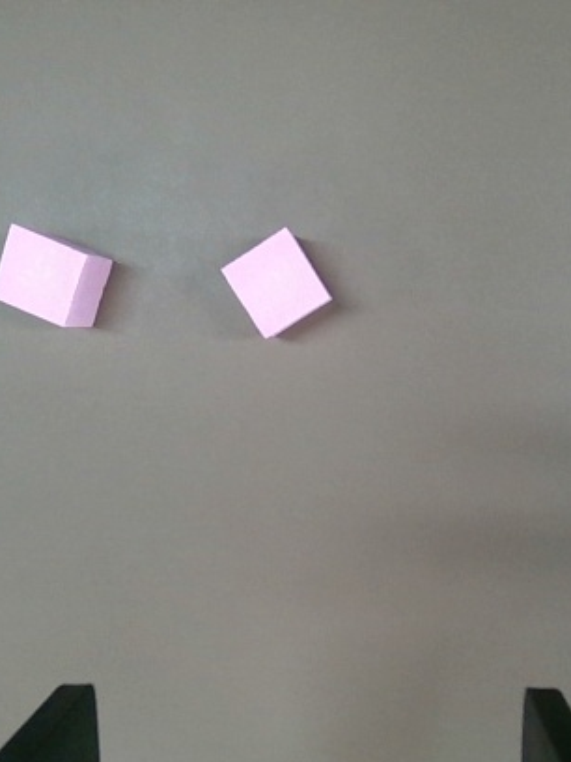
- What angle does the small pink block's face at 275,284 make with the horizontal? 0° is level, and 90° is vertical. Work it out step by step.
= Normal (right, down, forward): (-0.11, 0.09, -0.99)
Up: (-0.11, 0.08, -0.99)
Result: 0 deg.
